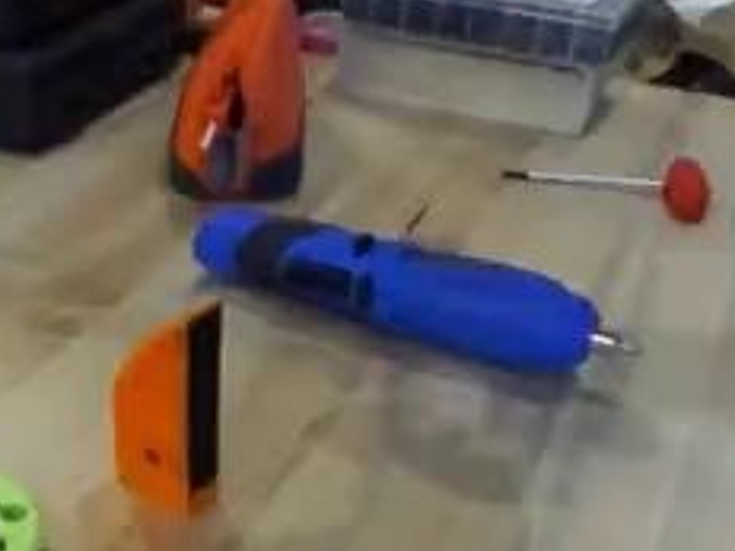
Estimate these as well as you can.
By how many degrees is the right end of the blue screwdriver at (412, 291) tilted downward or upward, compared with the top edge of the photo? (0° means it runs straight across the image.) 16 deg downward
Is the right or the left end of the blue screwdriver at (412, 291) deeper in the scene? the left end
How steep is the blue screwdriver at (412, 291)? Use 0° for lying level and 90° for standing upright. 1 deg
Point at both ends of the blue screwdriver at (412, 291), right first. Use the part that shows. (636, 354) and (196, 230)
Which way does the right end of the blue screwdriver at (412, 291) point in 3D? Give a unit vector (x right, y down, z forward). (0.90, 0.26, -0.35)
